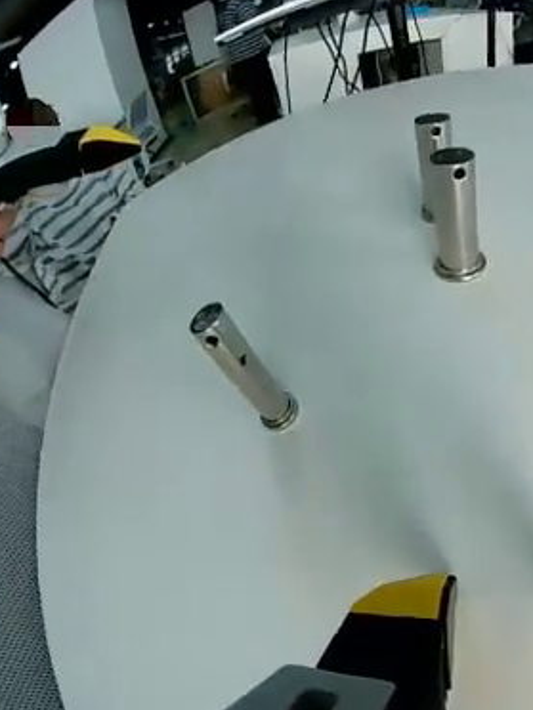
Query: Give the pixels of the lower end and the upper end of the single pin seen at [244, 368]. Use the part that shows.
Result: [291, 424] and [200, 309]
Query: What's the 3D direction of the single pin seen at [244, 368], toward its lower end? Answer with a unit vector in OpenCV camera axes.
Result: x=0.44, y=0.58, z=0.68
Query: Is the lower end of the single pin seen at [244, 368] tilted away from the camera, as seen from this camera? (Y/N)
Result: Y
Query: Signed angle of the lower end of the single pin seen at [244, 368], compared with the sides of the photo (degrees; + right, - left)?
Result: 39
